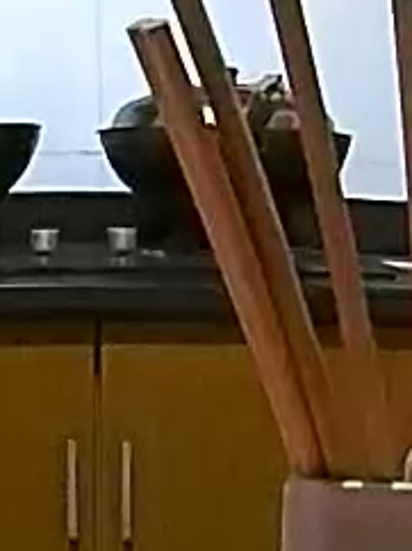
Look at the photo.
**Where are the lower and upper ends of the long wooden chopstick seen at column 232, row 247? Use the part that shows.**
column 313, row 477 and column 142, row 21

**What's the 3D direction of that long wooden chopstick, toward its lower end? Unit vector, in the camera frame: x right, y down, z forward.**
[0.33, 0.89, 0.32]

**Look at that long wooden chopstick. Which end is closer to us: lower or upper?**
Upper

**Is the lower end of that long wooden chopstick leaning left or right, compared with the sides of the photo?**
Right

